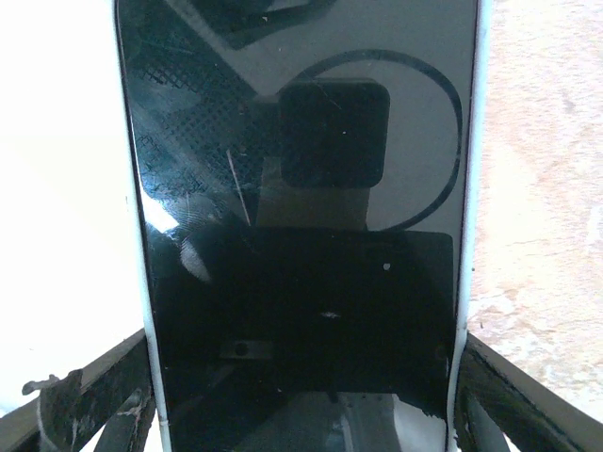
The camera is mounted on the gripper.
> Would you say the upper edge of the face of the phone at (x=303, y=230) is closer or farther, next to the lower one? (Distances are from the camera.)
closer
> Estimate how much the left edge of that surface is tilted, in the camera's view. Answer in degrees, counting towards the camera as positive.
-1
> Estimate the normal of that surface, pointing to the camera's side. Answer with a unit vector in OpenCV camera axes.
x=-0.02, y=0.17, z=-0.99
